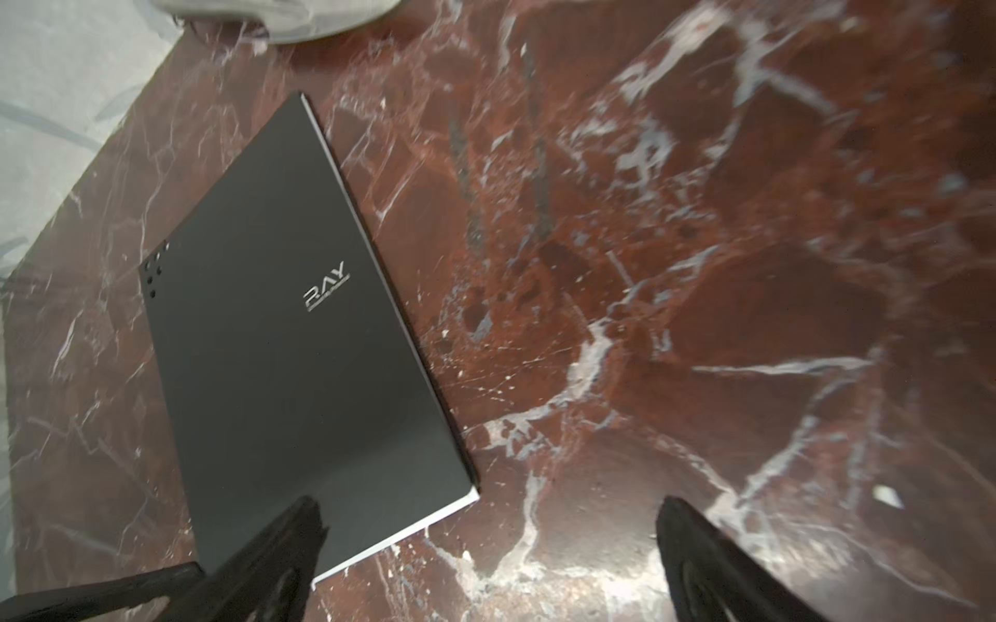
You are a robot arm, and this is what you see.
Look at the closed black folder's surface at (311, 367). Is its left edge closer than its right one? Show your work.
Normal (right, down, forward): [-0.37, -0.08, -0.93]
Result: no
